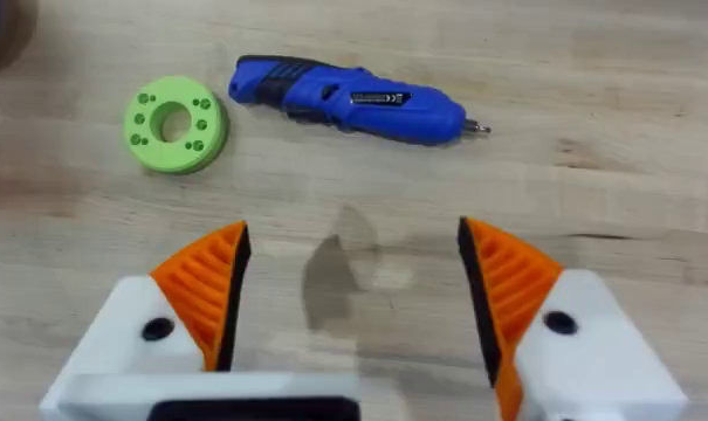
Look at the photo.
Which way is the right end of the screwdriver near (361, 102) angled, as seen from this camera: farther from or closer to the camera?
closer
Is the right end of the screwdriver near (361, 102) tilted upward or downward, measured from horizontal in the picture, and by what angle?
down by 13°
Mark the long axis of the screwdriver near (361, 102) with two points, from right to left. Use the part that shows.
(490, 133) and (231, 72)
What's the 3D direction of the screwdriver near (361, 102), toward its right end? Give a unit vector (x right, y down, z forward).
x=0.96, y=0.26, z=-0.12
